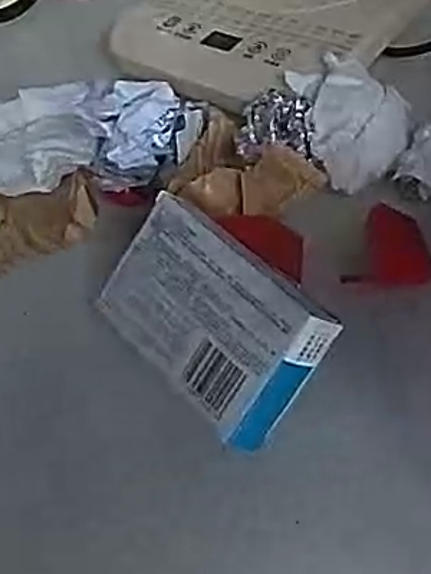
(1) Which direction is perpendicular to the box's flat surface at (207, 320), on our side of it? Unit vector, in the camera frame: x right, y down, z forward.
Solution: (-0.64, -0.21, -0.74)
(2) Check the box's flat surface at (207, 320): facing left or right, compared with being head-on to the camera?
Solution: left
